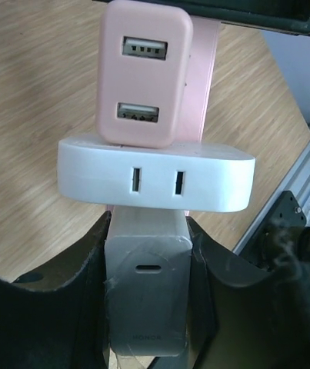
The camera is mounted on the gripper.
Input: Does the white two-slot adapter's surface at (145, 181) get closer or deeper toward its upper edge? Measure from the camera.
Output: Closer
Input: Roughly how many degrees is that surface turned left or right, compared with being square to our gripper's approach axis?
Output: 0 degrees
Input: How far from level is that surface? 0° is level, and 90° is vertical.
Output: 38 degrees
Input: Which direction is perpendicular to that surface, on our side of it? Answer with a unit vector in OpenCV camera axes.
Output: x=0.01, y=0.21, z=-0.98
